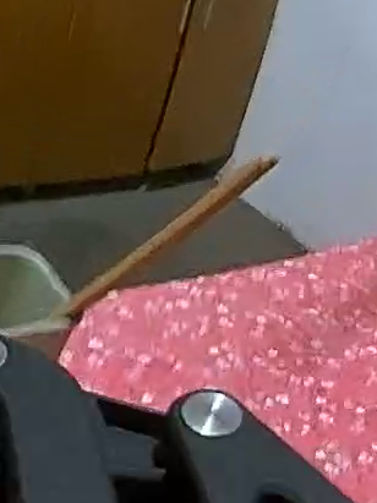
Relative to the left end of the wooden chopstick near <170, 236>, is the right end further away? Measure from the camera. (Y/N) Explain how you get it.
Ends: right <272, 153>; left <63, 312>
Axis, left to right (right, down, forward): (0.74, -0.52, -0.42)
Result: N
